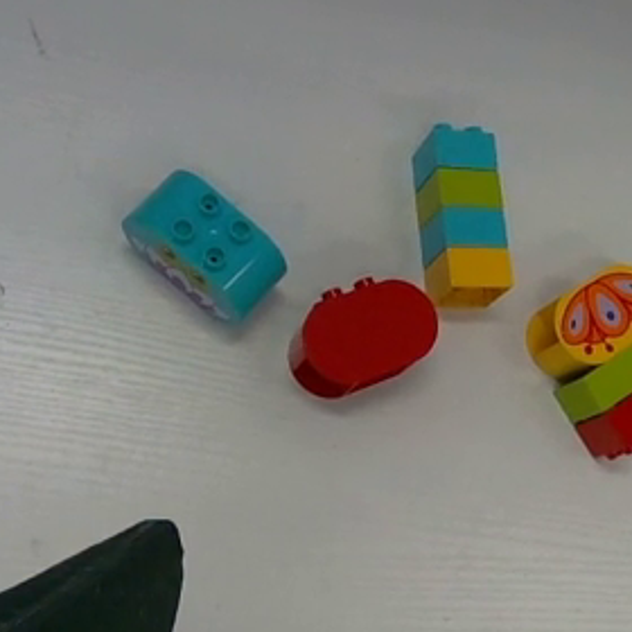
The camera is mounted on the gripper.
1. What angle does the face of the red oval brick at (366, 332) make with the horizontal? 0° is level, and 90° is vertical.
2°
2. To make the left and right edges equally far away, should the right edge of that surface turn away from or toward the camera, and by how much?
turn it 15° toward the camera
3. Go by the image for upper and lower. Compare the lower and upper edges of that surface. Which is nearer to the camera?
lower
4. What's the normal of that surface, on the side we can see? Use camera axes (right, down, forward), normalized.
[0.20, -0.28, -0.94]
